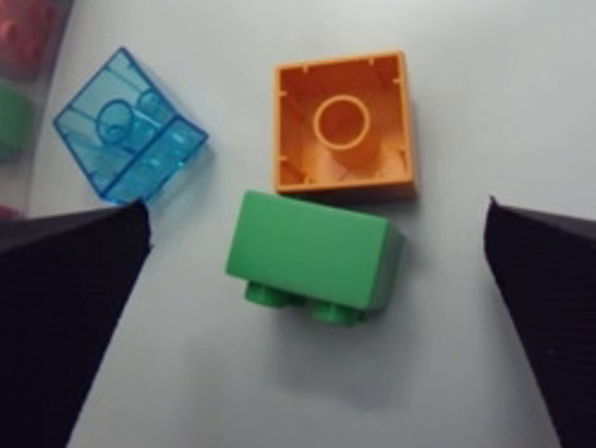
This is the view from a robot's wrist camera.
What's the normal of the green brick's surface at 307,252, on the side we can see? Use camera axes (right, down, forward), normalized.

(-0.28, -0.12, -0.95)

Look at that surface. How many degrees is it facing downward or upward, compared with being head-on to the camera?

up by 4°

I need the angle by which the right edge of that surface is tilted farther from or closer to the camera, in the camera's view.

closer by 15°

